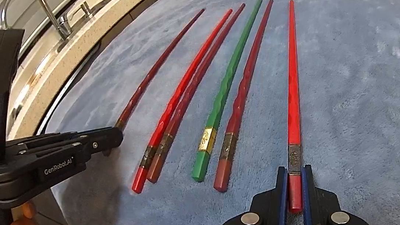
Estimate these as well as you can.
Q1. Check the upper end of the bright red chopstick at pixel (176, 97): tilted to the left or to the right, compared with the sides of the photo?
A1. right

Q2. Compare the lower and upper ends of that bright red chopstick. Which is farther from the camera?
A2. upper

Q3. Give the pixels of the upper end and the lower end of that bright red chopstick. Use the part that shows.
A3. (231, 9) and (135, 192)

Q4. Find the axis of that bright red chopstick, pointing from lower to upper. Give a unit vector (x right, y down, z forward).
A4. [0.37, -0.81, 0.47]

